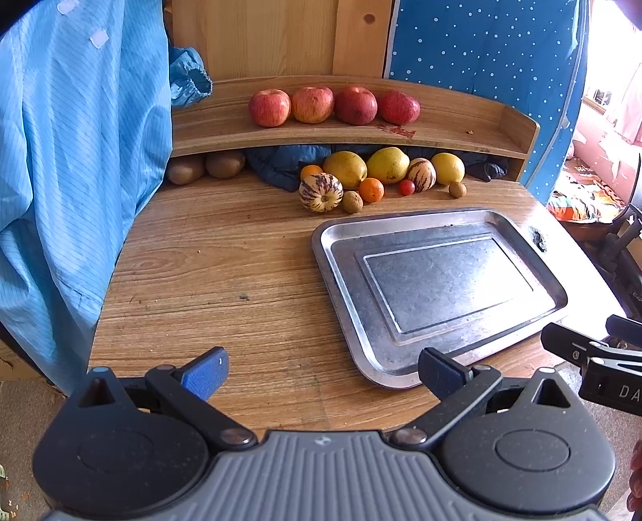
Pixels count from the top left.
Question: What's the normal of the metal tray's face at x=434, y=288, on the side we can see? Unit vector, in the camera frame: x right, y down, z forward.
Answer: x=0.05, y=-0.69, z=-0.72

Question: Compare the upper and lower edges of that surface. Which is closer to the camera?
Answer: lower

